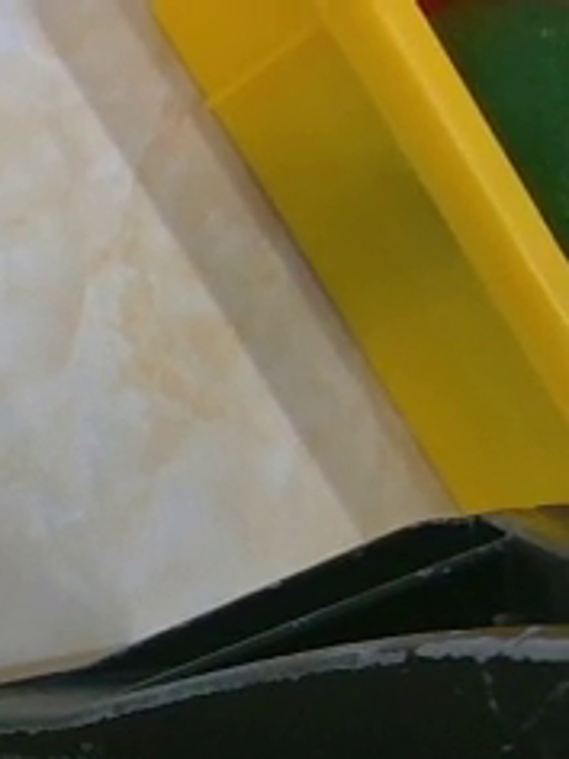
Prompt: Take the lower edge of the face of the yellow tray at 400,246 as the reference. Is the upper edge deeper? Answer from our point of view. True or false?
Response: false

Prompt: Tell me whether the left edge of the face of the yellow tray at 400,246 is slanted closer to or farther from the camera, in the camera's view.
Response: farther

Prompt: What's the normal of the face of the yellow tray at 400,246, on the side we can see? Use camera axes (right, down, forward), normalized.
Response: (-0.65, 0.52, -0.54)

